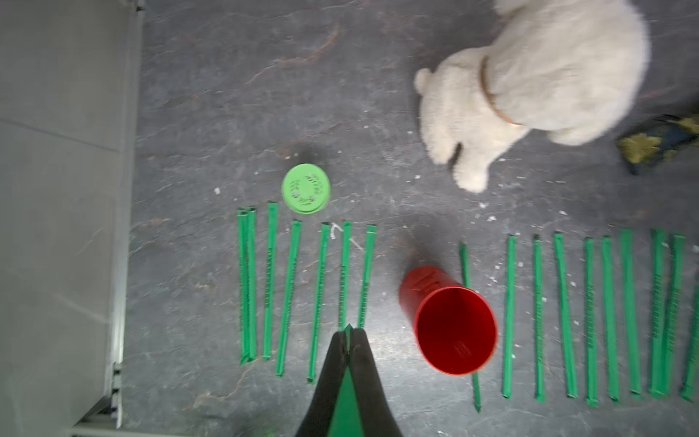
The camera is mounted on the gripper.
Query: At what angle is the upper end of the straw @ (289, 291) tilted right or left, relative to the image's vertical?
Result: 7° right
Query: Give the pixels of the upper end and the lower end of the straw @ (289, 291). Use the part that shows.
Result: (297, 220) and (279, 377)
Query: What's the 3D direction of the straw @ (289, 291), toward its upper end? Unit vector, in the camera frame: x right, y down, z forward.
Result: (0.12, -0.99, -0.01)
